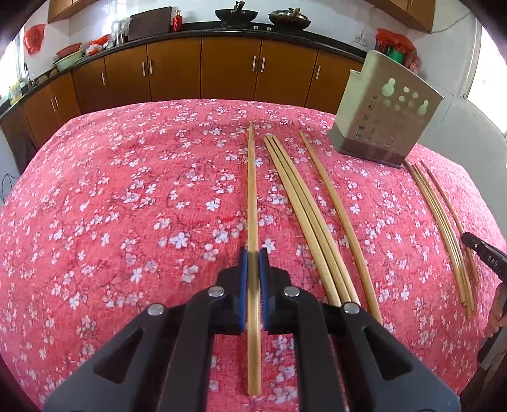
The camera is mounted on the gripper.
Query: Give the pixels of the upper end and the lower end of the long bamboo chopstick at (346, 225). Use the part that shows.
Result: (299, 130) and (378, 325)
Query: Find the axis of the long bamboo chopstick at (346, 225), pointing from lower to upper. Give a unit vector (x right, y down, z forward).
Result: [-0.12, -0.79, 0.61]
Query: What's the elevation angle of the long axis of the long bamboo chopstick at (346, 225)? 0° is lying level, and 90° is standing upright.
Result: 0 degrees
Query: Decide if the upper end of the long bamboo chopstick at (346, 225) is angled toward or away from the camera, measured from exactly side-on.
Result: Away
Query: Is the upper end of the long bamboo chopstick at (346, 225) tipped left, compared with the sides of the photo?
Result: Yes
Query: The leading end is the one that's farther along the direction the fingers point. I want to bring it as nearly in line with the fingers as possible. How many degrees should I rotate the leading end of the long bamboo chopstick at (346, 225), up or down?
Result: Turn it 37 degrees down
